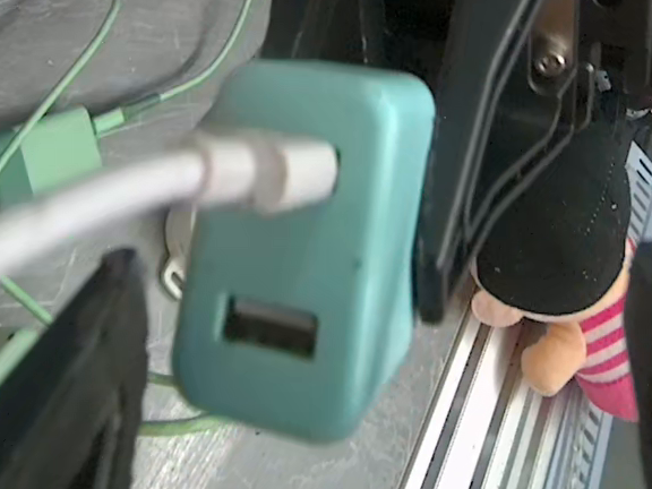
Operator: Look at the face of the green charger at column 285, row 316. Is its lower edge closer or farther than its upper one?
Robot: Farther
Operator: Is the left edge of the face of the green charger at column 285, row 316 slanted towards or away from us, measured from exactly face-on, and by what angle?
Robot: 13° away from us
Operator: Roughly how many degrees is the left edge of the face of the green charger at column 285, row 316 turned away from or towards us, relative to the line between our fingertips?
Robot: 6° away from us
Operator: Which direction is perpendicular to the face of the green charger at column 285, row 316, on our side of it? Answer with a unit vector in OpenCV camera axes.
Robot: [-0.17, 0.24, -0.96]
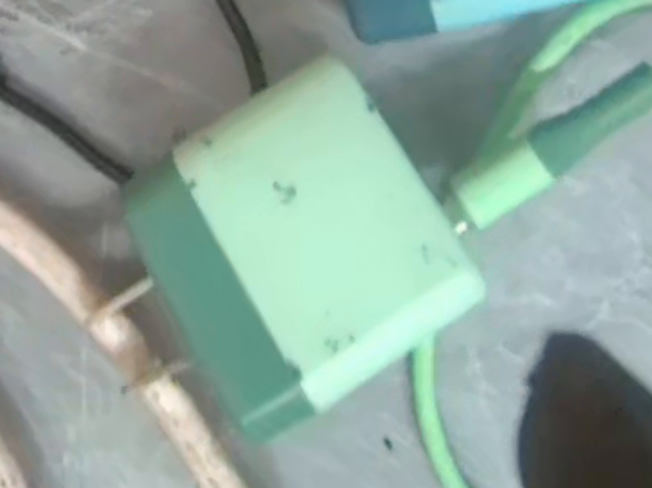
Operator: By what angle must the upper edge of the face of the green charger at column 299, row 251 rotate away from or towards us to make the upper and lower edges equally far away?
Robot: Turn it 6° away from us
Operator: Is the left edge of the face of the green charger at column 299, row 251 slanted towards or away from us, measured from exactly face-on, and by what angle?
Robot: 3° away from us
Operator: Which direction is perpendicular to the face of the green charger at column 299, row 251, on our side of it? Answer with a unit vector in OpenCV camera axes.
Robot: [-0.04, 0.10, -0.99]
